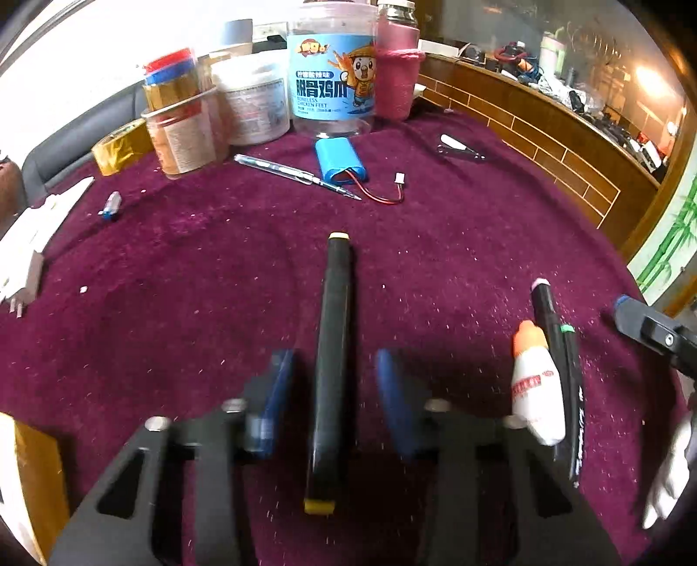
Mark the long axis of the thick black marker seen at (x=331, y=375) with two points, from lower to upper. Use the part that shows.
(x=320, y=514) and (x=341, y=232)
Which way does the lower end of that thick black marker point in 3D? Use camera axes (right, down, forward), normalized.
(-0.03, 0.78, -0.63)
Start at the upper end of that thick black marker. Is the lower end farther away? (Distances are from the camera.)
No.
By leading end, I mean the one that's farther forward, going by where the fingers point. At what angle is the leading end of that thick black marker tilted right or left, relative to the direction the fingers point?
Right by 5 degrees.
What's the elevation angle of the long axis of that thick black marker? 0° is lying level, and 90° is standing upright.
3 degrees.
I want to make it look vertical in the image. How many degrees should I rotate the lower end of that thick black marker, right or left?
Turn it right by 4 degrees.
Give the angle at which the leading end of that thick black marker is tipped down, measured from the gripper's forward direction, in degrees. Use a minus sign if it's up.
-37
